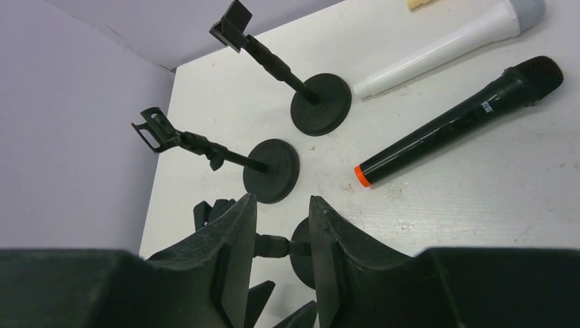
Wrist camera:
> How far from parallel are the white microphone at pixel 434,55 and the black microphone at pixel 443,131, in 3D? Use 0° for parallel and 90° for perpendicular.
12 degrees.
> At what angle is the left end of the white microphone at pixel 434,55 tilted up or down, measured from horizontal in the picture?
Down by 26 degrees.
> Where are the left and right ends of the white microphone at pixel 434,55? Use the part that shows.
354,94 and 543,1
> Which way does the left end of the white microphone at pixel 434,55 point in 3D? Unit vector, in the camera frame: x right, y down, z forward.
(-0.77, 0.31, 0.55)
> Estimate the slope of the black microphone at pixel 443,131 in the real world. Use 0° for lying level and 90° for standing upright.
5 degrees.
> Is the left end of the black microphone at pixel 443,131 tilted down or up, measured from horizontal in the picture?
Down.
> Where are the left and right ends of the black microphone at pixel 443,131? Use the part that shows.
358,178 and 558,67
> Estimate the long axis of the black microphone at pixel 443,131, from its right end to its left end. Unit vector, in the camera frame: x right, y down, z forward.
(-0.74, 0.49, 0.46)
